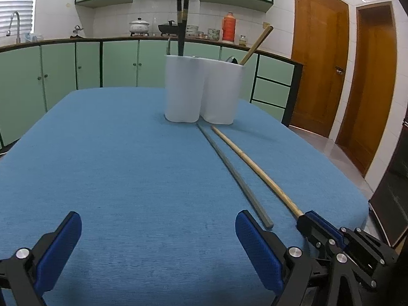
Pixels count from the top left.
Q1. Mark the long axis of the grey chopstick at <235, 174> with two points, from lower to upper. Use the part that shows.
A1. <271, 228> and <196, 122>

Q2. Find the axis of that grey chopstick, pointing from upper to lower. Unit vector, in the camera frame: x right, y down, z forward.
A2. (0.32, 0.51, -0.80)

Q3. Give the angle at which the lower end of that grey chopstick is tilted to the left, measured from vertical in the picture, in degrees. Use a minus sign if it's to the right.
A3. -35

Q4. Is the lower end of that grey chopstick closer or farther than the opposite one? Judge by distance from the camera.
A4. Closer

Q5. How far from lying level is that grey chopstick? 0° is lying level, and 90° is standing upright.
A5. 1°

